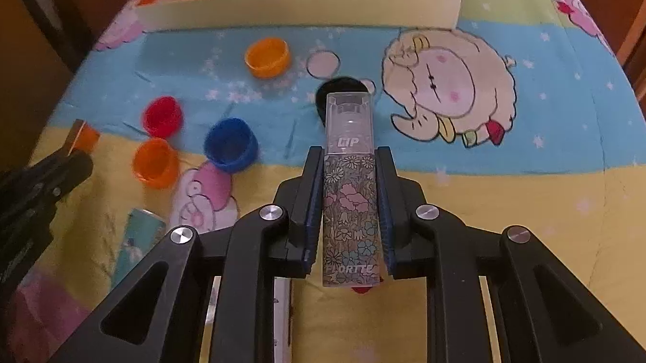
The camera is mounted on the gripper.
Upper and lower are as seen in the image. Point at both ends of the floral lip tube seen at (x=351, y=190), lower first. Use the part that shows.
(x=351, y=286) and (x=351, y=92)
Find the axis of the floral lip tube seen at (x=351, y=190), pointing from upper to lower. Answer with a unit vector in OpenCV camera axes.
x=-0.04, y=0.94, z=-0.34
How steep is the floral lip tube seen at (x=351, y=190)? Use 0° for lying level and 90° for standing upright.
1 degree
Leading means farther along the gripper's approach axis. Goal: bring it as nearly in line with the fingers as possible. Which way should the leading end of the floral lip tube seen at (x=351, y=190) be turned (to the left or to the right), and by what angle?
0 degrees
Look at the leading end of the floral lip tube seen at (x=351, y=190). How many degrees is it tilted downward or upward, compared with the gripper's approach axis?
35 degrees up
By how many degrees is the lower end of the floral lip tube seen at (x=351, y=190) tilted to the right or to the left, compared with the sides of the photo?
0 degrees
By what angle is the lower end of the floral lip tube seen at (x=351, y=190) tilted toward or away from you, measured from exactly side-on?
20 degrees toward
